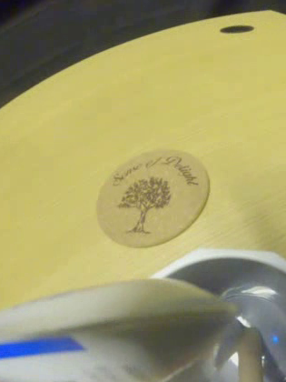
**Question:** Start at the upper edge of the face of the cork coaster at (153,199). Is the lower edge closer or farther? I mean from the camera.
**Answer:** closer

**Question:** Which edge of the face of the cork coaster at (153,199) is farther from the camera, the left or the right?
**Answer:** left

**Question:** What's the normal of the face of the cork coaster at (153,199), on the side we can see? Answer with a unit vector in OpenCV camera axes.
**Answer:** (-0.33, -0.50, -0.80)

